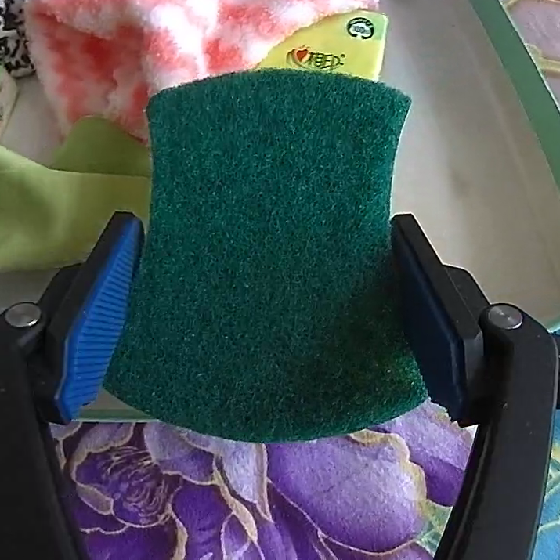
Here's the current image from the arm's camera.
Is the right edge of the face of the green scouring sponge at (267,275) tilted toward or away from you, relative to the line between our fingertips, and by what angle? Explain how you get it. Normal (right, down, forward): (-0.05, -0.15, -0.99)
Line between the fingertips: (1.00, -0.01, 0.05)
Result: Toward by 6°
